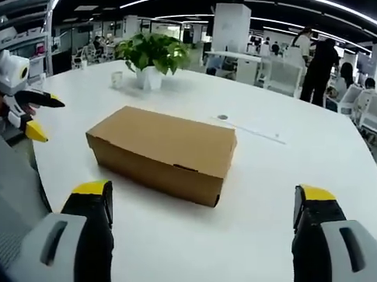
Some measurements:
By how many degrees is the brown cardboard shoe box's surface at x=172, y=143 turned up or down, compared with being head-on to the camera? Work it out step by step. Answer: Normal (right, down, forward): (0.04, -0.81, -0.59)
Result: 53 deg up
